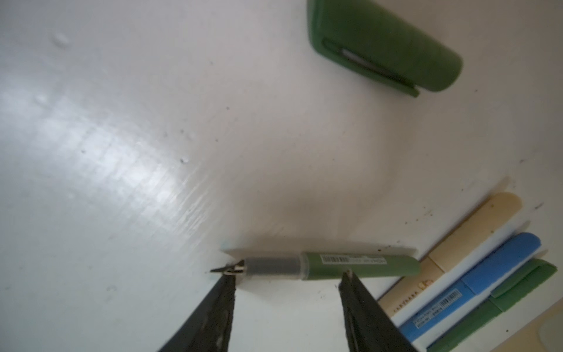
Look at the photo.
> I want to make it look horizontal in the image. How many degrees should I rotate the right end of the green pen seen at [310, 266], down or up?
Turn it down by 1 degree.
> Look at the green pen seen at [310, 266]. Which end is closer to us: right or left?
Left.
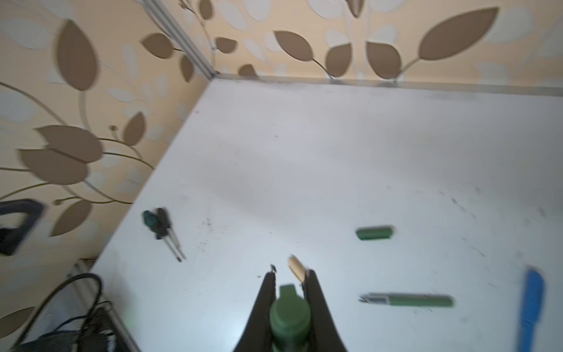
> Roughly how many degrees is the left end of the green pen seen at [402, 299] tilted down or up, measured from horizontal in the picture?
Up by 3 degrees.
